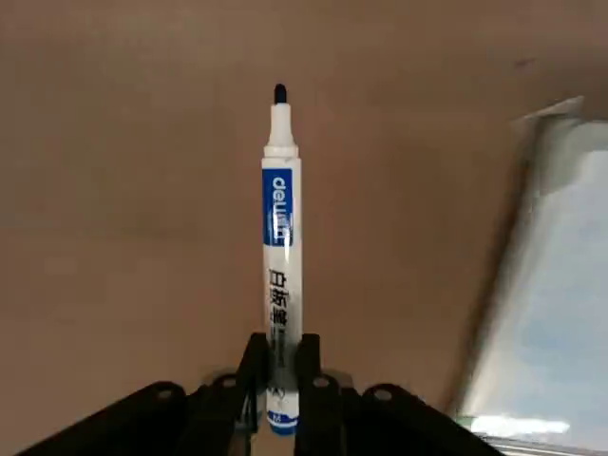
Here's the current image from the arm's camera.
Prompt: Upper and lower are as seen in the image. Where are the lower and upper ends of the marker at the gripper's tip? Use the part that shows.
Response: (284, 434) and (281, 84)

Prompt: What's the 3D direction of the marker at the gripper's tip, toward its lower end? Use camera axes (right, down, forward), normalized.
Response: (0.00, 0.99, 0.13)

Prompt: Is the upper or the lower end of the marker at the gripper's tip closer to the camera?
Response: The upper end

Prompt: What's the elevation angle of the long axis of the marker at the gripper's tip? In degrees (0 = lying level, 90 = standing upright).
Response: 17°

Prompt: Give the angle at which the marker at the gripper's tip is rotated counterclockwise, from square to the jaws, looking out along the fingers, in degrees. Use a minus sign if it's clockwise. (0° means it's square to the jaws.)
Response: 0

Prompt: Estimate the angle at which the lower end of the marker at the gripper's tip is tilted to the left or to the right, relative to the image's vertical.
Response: 0°

